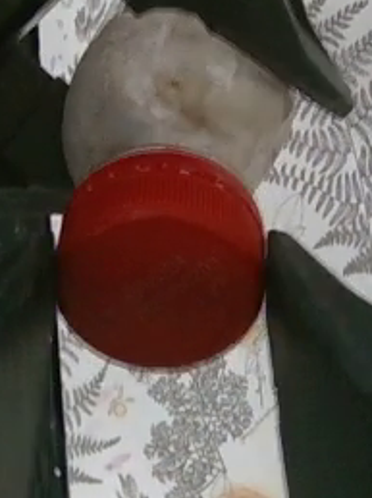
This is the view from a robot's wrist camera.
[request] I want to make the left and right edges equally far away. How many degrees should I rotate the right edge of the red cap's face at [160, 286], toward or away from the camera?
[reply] Turn it away from the camera by 3 degrees.
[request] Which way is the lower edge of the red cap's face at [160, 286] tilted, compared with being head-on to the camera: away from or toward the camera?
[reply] Away from the camera.
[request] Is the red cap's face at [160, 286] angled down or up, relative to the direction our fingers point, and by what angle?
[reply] Up by 27 degrees.
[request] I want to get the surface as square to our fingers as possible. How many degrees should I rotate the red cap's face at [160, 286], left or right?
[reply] Turn it right by 2 degrees.
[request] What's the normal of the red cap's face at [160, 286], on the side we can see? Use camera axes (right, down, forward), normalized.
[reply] x=-0.01, y=0.50, z=-0.87
